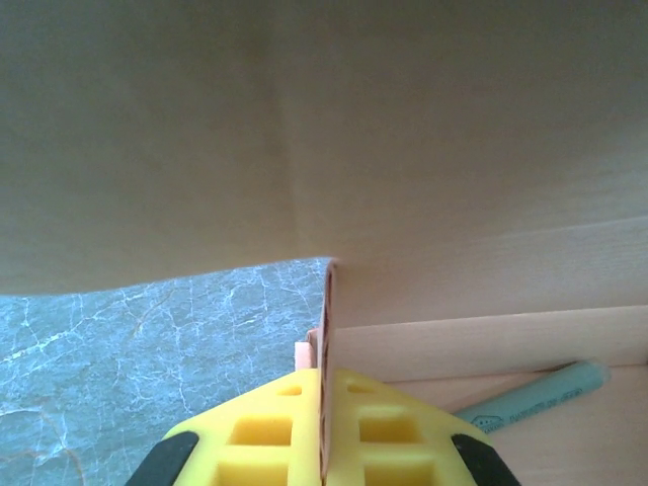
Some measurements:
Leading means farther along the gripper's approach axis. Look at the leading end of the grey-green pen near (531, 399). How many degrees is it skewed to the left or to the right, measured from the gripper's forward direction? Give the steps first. Ends: right (608, 368); left (461, 427)
Axis, left to right (right, down, forward): (0.94, -0.29, 0.16)
Fingers: (0.00, -0.43, 0.90)
Result: to the right by 74 deg
